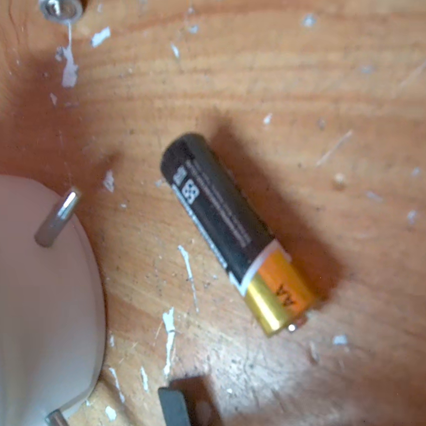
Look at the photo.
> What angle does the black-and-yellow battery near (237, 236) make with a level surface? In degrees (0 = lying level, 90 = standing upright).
1 degree
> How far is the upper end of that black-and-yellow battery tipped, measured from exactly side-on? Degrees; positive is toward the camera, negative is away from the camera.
-21
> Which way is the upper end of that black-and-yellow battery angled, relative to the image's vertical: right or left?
left
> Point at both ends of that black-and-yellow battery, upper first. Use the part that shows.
(175, 140) and (296, 328)
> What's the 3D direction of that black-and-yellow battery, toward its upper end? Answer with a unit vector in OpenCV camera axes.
(-0.52, -0.75, 0.41)
